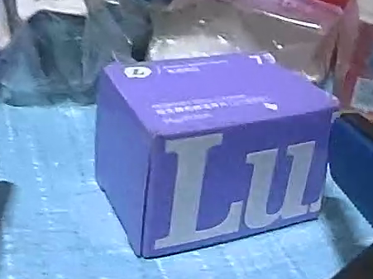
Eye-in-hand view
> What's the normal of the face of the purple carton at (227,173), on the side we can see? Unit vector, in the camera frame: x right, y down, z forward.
[0.39, 0.52, -0.76]
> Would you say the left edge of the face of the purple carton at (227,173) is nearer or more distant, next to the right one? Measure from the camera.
Nearer.
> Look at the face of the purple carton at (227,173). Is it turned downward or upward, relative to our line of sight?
Down.
